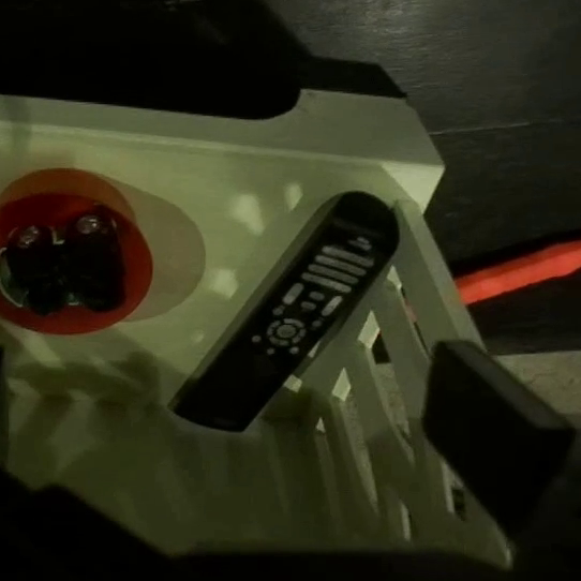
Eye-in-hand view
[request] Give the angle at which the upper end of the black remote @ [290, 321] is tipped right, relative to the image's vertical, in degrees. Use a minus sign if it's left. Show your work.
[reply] Ends: upper [386, 204]; lower [199, 432]
Result: 39
